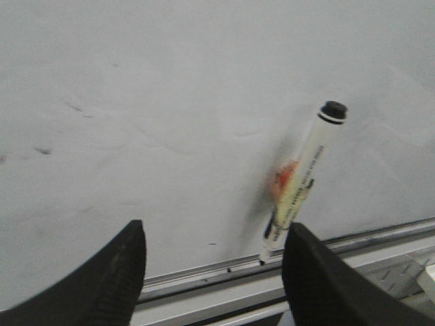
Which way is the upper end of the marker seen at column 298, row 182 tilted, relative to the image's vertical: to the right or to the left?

Right

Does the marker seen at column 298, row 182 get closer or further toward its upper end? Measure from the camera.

Closer

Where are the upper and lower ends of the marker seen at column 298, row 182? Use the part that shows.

column 336, row 101 and column 262, row 262

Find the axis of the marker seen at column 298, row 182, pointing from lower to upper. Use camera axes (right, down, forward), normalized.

[0.27, -0.84, -0.46]

